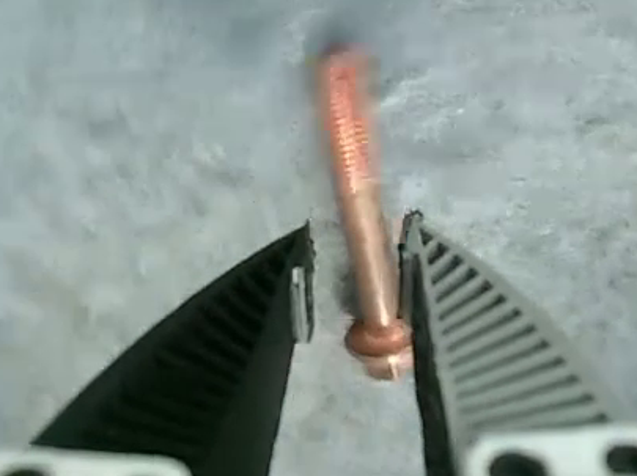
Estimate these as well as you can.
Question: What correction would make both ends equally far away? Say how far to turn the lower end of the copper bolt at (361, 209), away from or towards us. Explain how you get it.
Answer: Ends: lower (389, 378); upper (335, 49)
Axis, upper to lower (right, down, forward): x=0.17, y=0.89, z=0.43
Result: Turn it 25 degrees towards us.

